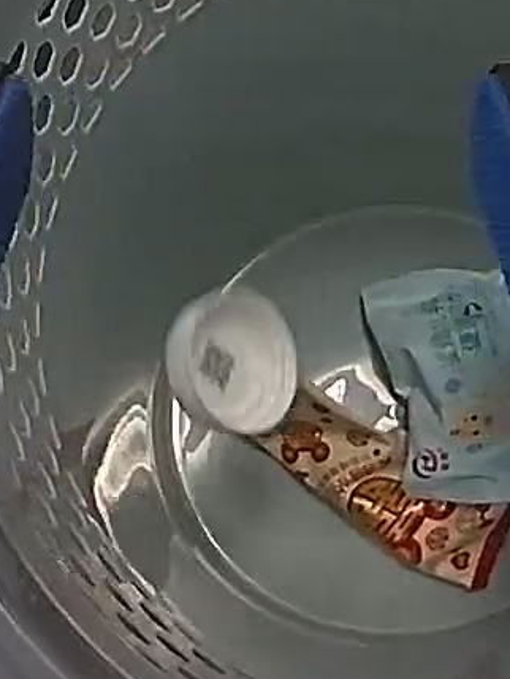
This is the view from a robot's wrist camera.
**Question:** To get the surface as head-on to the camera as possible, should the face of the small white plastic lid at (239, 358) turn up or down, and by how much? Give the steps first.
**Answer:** Normal (right, down, forward): (0.14, 0.00, -0.99)
Result: turn it 1 degree up

